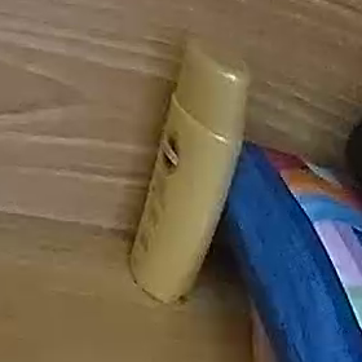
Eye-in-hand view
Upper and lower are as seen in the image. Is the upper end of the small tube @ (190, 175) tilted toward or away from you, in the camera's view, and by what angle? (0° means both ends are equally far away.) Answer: toward by 23°
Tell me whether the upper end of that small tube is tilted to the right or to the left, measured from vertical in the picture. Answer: right
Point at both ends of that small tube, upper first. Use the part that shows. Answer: (217, 47) and (153, 300)
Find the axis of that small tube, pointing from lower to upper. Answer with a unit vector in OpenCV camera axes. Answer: x=0.28, y=-0.88, z=-0.39
